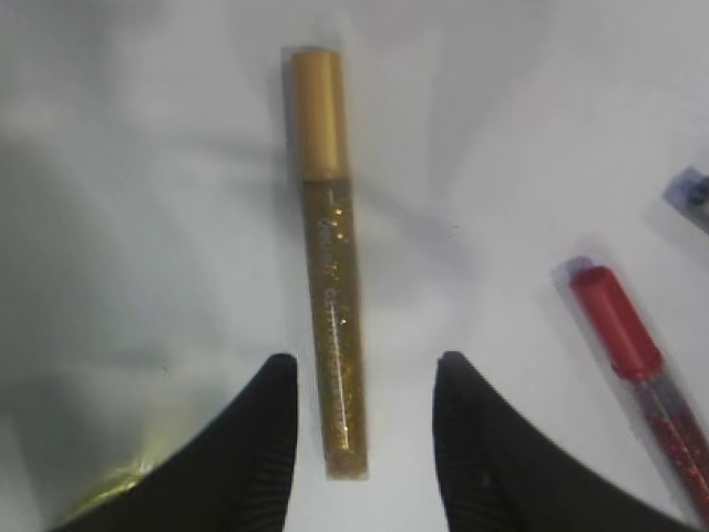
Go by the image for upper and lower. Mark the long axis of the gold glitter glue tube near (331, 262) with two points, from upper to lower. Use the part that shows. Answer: (316, 49) and (346, 479)
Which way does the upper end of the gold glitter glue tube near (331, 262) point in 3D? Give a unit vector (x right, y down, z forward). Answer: [-0.05, -0.94, -0.32]
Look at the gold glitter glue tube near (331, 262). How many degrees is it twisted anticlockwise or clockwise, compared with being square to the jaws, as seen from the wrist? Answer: 4 deg anticlockwise
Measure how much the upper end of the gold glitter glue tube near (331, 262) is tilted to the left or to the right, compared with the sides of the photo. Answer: 4 deg left
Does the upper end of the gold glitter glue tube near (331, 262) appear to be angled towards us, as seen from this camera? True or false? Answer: true
